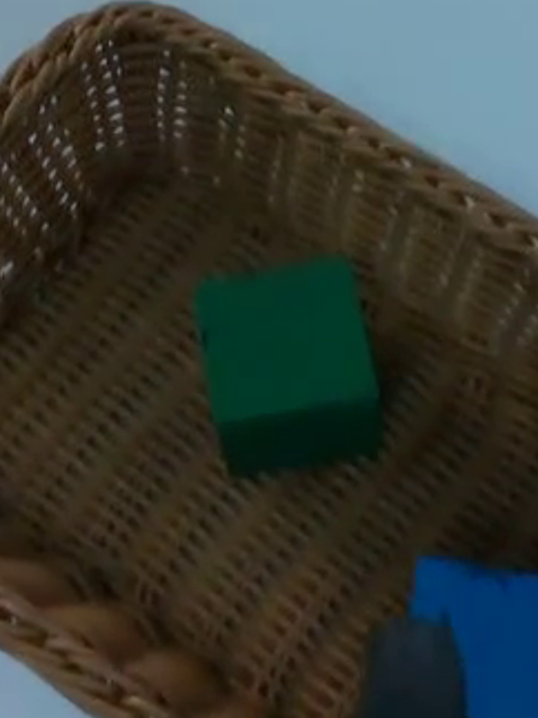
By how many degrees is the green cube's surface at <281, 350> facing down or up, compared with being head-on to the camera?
up by 25°
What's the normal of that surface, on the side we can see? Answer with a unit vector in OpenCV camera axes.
(-0.07, -0.41, -0.91)
